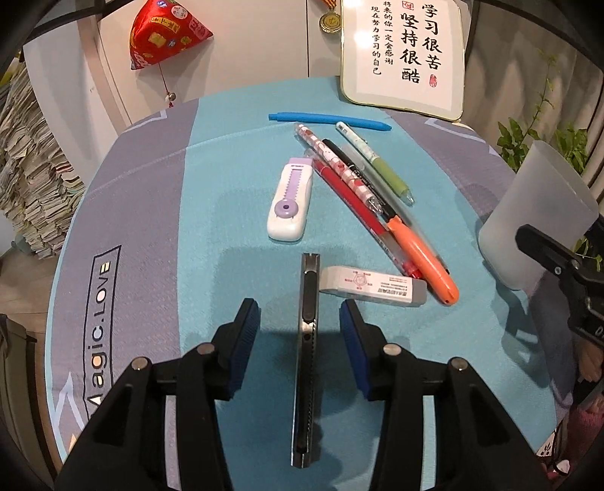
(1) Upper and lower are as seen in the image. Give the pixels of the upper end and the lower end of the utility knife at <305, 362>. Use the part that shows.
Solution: <310, 253> and <299, 468>
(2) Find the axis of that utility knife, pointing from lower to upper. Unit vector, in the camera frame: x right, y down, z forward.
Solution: x=0.05, y=-0.87, z=0.50
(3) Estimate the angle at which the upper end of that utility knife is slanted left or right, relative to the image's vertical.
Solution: 3° right.
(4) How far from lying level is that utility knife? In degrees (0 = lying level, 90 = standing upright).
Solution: 2°.
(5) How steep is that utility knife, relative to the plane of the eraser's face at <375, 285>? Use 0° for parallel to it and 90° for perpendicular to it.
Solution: 0°.
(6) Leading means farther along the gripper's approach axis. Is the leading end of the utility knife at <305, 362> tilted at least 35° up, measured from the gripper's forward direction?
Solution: Yep.
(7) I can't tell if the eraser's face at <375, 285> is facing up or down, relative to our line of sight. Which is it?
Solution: Up.
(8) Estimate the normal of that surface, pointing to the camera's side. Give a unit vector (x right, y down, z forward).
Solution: x=-0.06, y=-0.50, z=-0.87
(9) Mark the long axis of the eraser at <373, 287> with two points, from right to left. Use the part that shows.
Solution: <426, 297> and <319, 276>
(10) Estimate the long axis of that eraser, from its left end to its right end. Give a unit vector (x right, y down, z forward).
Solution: x=0.96, y=0.20, z=-0.18
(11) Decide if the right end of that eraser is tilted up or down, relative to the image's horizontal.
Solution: Down.
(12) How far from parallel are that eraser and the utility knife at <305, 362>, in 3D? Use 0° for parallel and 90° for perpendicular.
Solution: 78°.
